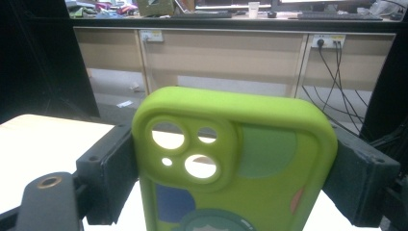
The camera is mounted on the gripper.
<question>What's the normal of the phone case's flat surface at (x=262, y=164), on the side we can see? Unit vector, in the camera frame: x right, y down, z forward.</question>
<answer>[-0.11, 0.36, -0.93]</answer>
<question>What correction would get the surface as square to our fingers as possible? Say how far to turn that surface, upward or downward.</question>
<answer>turn it up by 4°</answer>
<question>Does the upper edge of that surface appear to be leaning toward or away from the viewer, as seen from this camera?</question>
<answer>toward</answer>
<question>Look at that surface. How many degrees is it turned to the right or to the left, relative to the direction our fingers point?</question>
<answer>left by 7°</answer>
